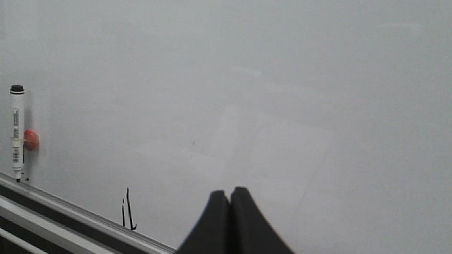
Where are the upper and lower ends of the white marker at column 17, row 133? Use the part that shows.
column 17, row 85 and column 18, row 181
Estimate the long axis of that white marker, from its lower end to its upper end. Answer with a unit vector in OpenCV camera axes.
x=0.18, y=-0.93, z=-0.33
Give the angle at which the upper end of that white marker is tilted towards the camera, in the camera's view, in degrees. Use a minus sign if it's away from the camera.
23
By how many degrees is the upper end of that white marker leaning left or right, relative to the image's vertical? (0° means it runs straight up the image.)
0°
